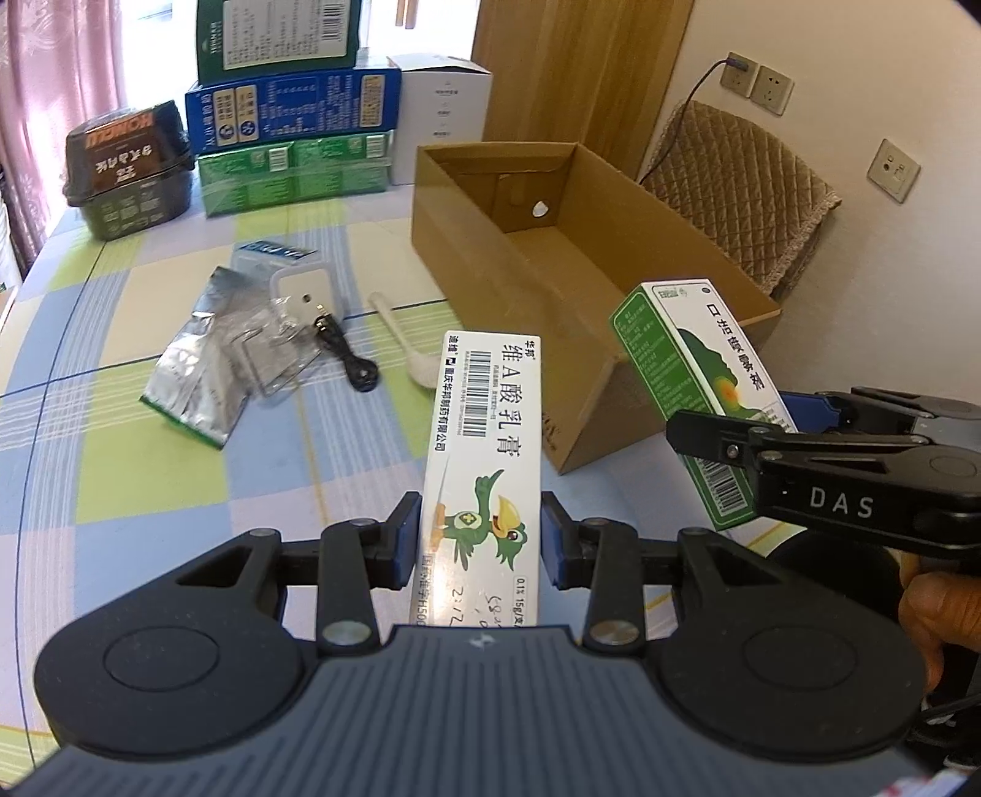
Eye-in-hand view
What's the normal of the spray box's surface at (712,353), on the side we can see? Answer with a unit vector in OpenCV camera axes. (0.22, -0.41, -0.88)
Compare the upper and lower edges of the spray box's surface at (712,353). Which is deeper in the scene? upper
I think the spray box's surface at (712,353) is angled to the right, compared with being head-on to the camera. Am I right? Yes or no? yes
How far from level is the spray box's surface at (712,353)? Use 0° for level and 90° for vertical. 14 degrees
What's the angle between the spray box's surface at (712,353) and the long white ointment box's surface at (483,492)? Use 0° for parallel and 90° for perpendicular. 13 degrees
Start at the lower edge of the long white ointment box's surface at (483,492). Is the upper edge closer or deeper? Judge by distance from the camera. deeper
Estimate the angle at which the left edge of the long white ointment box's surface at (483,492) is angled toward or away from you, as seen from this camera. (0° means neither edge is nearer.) 2 degrees toward
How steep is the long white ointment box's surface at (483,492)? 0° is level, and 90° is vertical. 10 degrees
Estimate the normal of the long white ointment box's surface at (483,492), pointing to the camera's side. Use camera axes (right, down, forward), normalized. (0.05, -0.54, -0.84)
